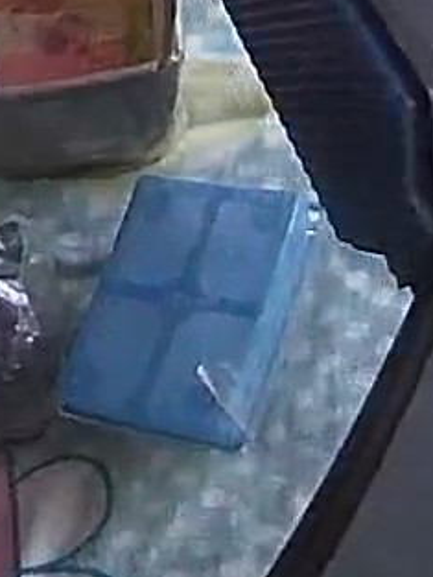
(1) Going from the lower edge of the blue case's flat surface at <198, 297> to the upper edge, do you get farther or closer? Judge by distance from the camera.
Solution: Farther
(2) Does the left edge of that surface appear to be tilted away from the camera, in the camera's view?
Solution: Yes
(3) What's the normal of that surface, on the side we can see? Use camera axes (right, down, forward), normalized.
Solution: (-0.20, -0.24, -0.95)
